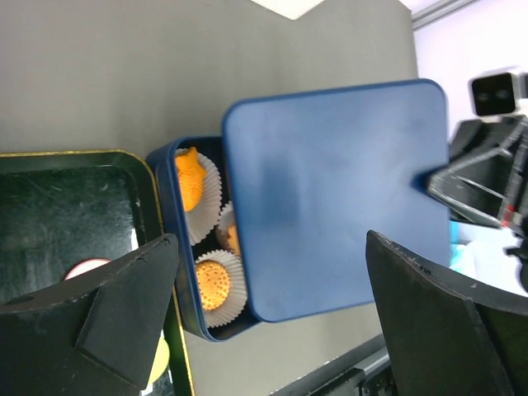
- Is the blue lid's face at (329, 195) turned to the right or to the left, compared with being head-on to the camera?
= to the right
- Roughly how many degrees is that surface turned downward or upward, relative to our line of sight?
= 9° downward
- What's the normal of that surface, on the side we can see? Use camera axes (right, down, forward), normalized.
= [0.10, 0.16, -0.98]
